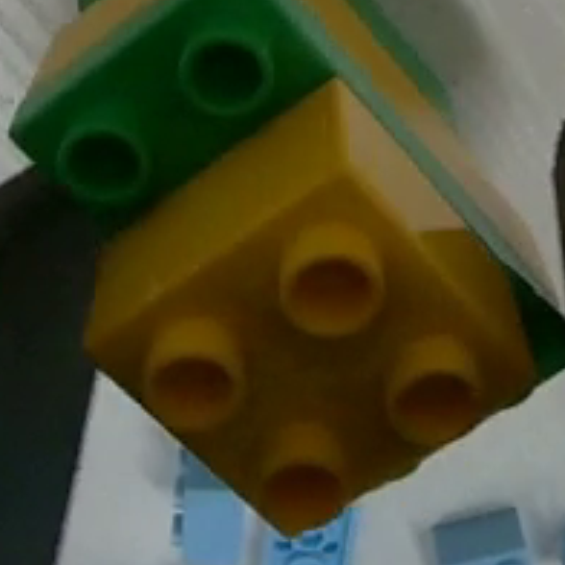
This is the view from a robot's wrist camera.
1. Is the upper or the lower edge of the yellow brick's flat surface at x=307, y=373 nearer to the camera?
Upper
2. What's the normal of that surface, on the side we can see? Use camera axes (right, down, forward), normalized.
(-0.01, 0.52, -0.85)
